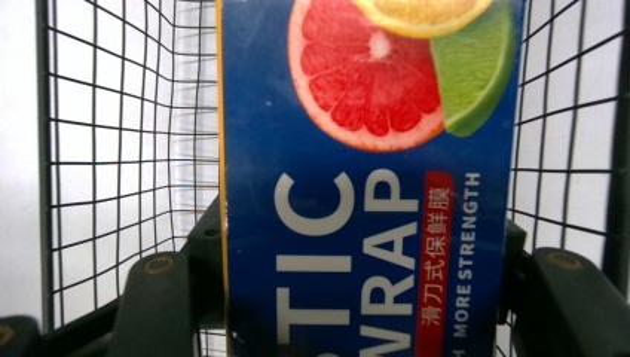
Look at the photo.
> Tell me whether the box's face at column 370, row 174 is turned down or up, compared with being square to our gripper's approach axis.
up
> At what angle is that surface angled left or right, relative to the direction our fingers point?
2° left
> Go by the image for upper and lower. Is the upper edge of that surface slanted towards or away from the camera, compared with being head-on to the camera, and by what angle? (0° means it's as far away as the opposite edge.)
7° towards
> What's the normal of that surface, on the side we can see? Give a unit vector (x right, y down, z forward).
(-0.02, 0.13, -0.99)
